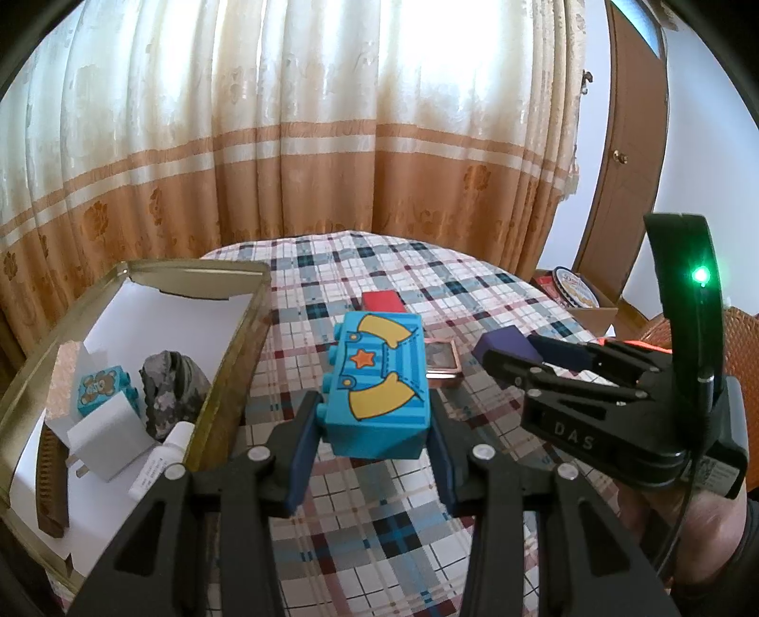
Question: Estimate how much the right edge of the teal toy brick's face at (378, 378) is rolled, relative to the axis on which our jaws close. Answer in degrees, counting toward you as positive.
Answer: 0

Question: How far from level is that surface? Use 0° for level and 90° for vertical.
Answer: 4 degrees

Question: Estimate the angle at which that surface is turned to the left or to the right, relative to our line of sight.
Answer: 3 degrees to the right

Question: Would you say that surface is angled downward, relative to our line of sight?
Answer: no

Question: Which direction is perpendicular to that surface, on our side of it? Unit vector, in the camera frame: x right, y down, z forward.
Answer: x=0.04, y=-0.78, z=-0.63

